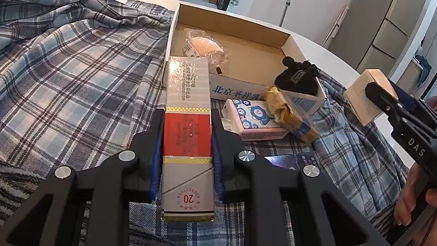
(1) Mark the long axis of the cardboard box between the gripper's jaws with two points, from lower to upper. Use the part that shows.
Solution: (187, 221) and (188, 56)
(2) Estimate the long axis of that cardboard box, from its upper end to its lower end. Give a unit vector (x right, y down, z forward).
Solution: [0.06, 0.93, -0.35]
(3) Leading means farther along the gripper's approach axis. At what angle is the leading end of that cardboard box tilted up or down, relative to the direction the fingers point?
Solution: 37° up
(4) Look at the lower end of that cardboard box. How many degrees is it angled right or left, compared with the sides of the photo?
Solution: 1° left
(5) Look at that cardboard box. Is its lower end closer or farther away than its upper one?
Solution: Closer
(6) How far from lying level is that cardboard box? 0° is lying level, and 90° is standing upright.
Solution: 16°
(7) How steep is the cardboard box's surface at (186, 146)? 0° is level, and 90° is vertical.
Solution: 20°
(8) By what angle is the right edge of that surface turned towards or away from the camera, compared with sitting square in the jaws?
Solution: 2° away from the camera
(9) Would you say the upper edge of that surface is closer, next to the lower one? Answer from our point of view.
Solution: No
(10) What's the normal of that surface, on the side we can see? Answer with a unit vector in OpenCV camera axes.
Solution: [0.18, -0.36, -0.92]
